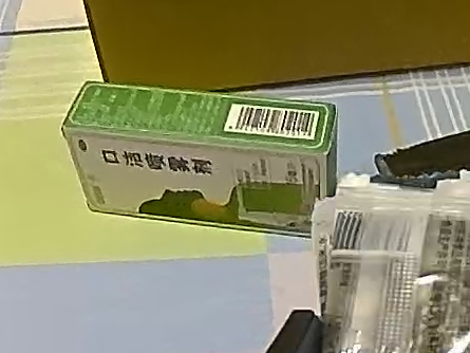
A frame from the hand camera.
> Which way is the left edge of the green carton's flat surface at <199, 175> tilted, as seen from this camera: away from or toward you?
away from me
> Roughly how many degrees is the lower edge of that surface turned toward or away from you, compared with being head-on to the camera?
away from me by 48 degrees
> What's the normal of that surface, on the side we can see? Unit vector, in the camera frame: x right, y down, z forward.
(-0.21, 0.72, -0.66)
